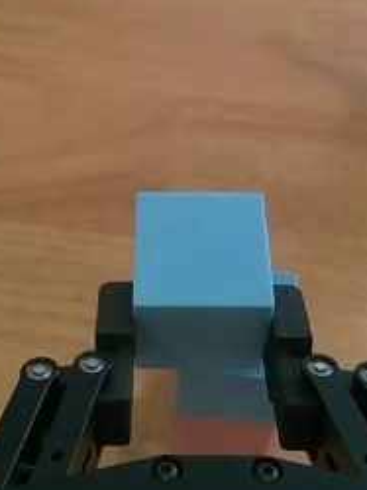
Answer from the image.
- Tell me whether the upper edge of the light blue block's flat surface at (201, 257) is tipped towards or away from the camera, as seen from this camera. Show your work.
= Normal (right, down, forward): [0.02, -0.63, -0.77]
Result: Away.
